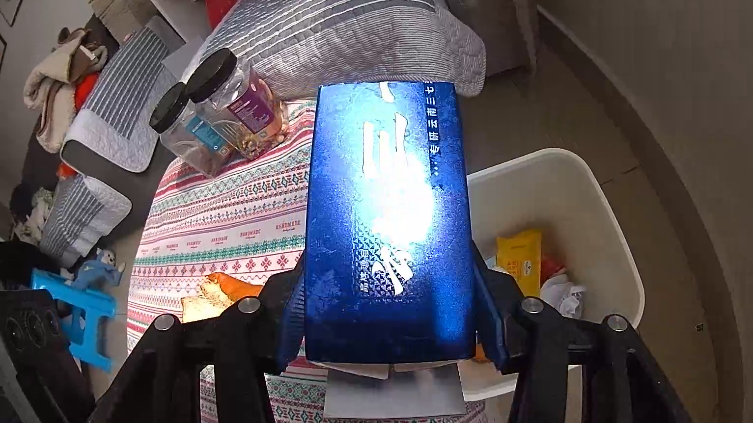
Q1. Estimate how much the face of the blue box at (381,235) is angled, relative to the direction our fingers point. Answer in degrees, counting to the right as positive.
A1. 2

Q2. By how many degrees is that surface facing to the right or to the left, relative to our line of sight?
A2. 0°

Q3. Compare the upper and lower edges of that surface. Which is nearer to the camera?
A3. Lower

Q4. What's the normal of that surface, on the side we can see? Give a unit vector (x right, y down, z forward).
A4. (-0.02, -0.25, -0.97)

